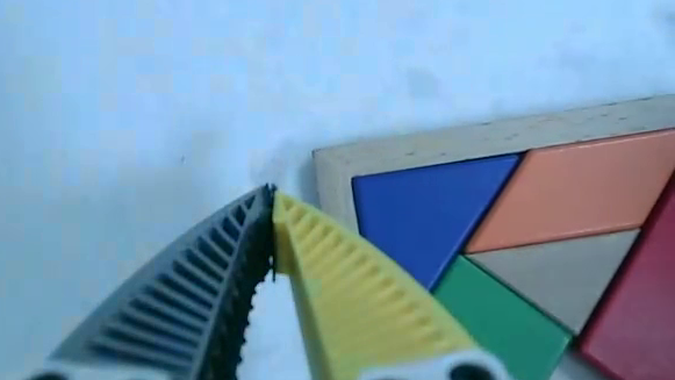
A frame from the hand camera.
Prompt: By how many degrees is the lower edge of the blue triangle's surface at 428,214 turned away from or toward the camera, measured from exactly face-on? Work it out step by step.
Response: Normal (right, down, forward): (0.03, -0.12, -0.99)
Result: Toward by 5 degrees

